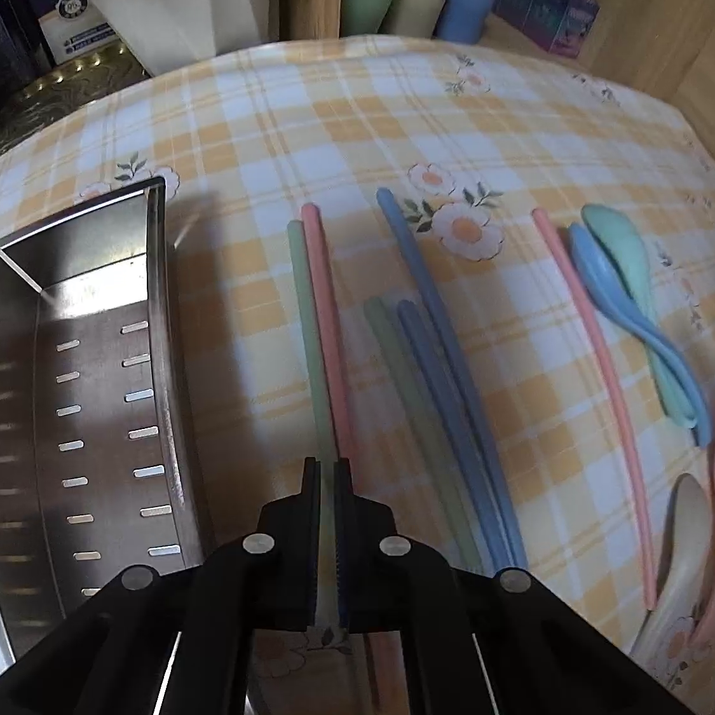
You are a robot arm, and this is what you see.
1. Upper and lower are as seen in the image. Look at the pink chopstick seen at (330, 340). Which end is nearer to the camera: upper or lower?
lower
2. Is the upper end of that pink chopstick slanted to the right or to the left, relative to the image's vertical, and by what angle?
8 deg left
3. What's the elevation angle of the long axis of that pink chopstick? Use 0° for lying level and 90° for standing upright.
0 deg
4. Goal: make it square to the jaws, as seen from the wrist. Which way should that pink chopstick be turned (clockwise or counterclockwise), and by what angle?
turn it 9 deg CW
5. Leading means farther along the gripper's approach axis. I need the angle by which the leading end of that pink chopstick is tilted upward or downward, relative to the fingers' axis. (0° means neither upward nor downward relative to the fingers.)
56 deg up
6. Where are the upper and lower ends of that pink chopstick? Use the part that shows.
(310, 203) and (350, 478)
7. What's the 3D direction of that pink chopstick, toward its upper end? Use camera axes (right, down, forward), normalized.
x=-0.15, y=-0.93, z=0.33
